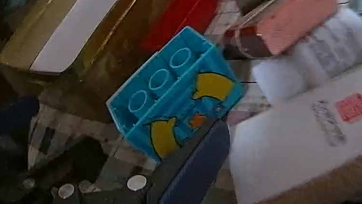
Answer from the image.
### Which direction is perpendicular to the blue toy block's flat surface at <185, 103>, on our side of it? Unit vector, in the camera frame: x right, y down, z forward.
(0.42, 0.44, -0.79)

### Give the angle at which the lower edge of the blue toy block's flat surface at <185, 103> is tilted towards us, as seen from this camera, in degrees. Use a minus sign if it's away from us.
-29

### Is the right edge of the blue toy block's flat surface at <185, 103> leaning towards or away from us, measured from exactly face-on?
away

